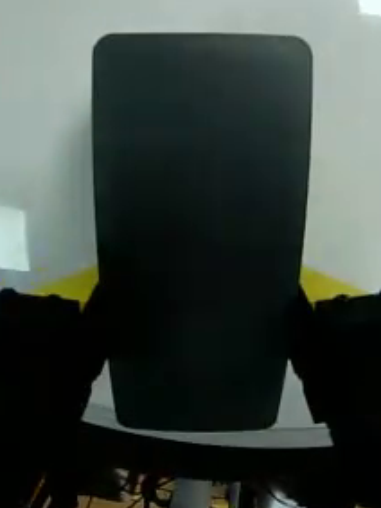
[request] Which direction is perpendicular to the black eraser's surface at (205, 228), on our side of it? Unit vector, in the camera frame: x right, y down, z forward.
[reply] x=-0.02, y=0.40, z=-0.91
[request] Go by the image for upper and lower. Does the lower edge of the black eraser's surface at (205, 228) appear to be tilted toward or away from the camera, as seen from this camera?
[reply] away from the camera
